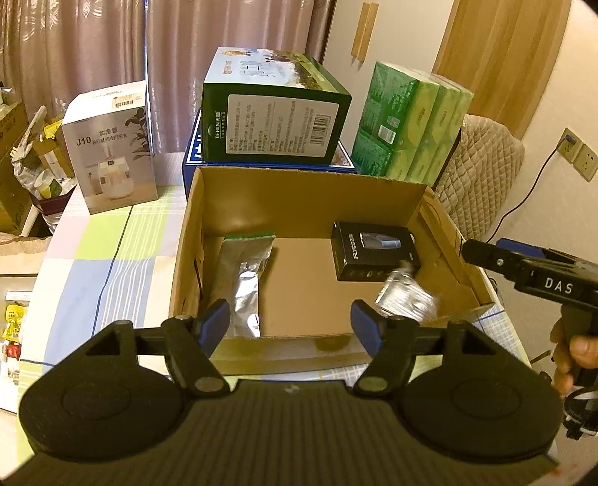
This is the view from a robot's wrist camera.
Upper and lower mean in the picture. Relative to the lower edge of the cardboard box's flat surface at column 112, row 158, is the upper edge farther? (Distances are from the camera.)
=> No
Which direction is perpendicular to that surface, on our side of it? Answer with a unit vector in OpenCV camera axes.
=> (0.43, 0.73, -0.53)
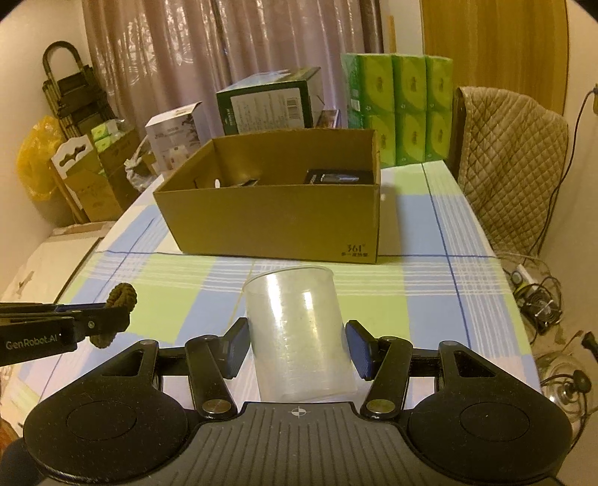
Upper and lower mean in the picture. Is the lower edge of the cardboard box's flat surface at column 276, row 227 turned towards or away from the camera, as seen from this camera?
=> Away from the camera
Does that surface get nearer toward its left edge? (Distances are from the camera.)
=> No
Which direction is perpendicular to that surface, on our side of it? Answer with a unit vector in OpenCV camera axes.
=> (-0.21, 0.67, -0.71)
